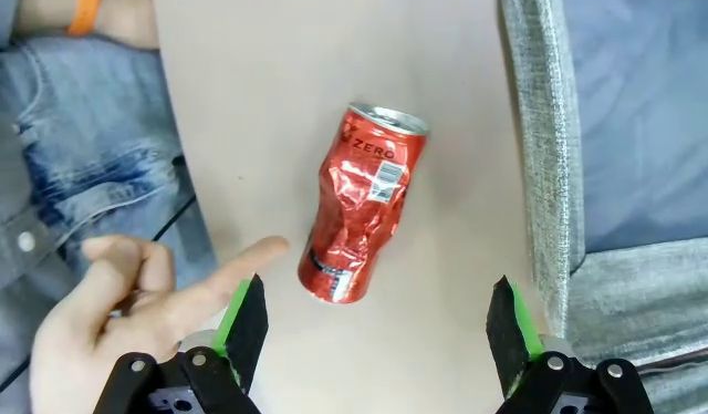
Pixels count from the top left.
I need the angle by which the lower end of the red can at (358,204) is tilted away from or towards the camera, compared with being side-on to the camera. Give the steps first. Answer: Ends: lower (331,302); upper (384,106)
Axis, upper to lower (right, down, forward): [-0.24, 0.89, 0.38]
Result: Away from the camera by 23 degrees
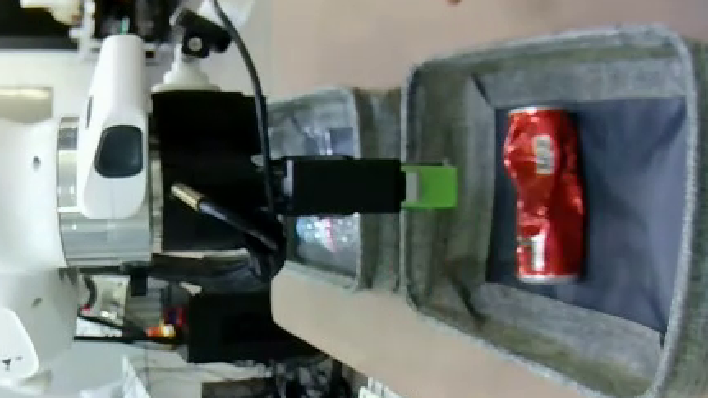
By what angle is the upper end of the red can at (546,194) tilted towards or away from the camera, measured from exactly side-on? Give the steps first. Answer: Ends: upper (533,106); lower (554,282)
Axis, lower to upper (right, down, forward): [-0.09, -0.99, 0.14]
Result: Away from the camera by 7 degrees
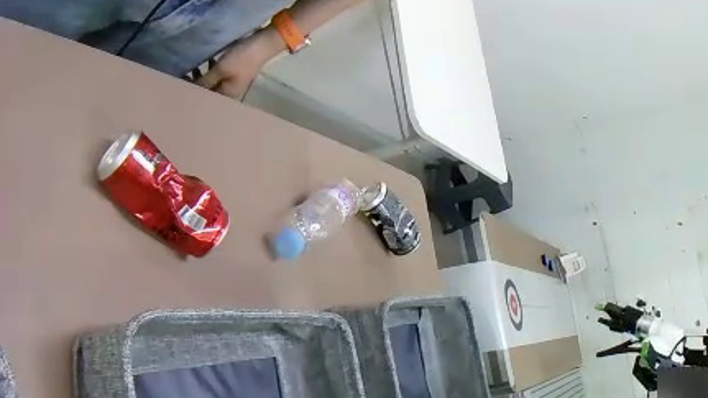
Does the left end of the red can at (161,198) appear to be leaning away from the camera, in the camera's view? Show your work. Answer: Ends: left (104,152); right (219,243)
Axis, right to left (right, down, forward): [-0.55, -0.57, -0.60]
Result: No
